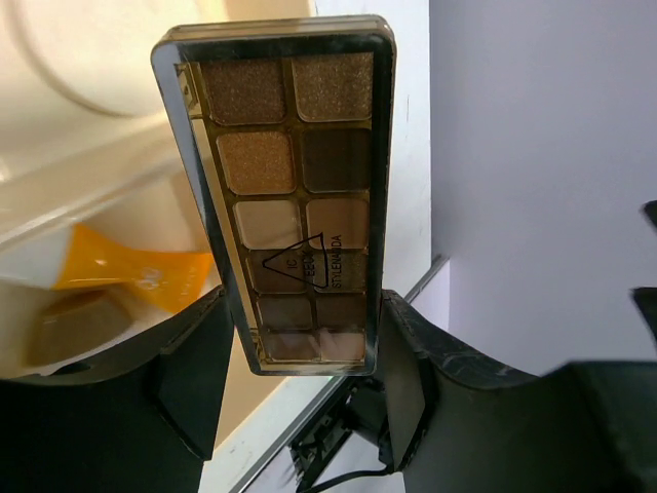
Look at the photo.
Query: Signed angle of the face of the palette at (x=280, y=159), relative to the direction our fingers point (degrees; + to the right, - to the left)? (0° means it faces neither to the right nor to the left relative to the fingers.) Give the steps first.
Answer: Normal (right, down, forward): (-0.03, 0.65, -0.76)
Fingers: (0.00, -0.77, 0.64)
Result: -2
